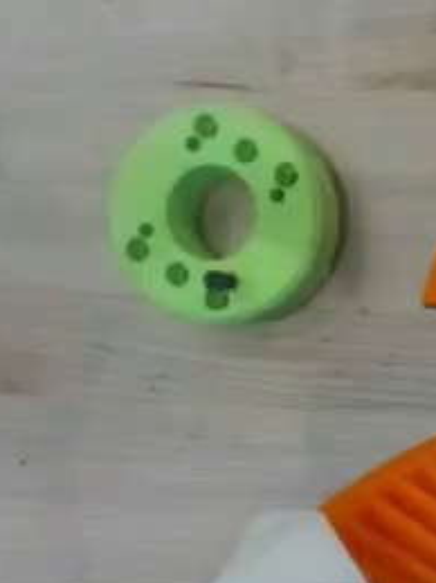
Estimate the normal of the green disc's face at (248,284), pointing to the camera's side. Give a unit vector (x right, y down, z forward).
(-0.54, -0.07, -0.84)
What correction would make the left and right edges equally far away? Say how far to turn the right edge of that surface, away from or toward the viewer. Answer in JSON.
{"turn": "away", "degrees": 31}
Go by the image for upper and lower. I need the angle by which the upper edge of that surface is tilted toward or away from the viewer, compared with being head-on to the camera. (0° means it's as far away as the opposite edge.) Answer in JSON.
{"direction": "away", "degrees": 5}
